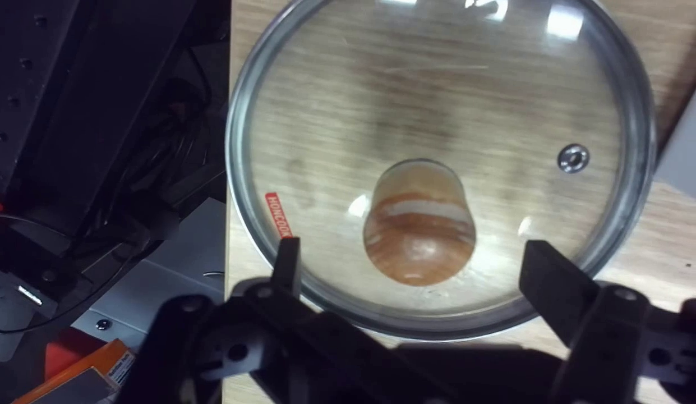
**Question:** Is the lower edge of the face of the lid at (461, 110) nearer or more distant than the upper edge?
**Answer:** more distant

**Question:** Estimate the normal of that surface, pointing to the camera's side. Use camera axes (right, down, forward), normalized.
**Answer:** (-0.14, 0.41, -0.90)

